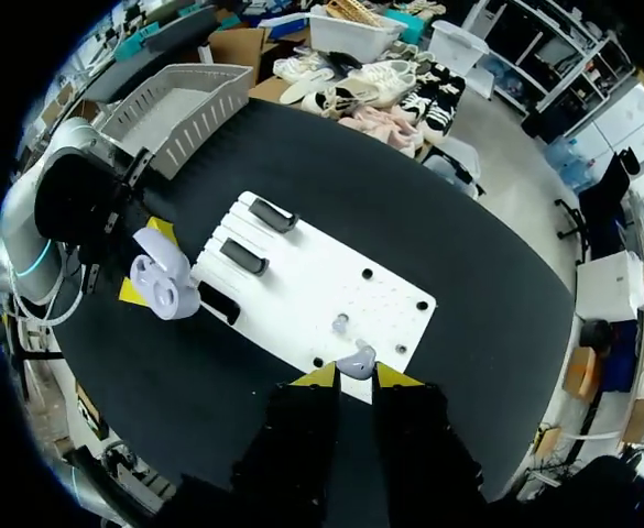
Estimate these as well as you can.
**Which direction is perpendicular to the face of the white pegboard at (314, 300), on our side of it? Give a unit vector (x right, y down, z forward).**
[0.02, -0.23, -0.97]

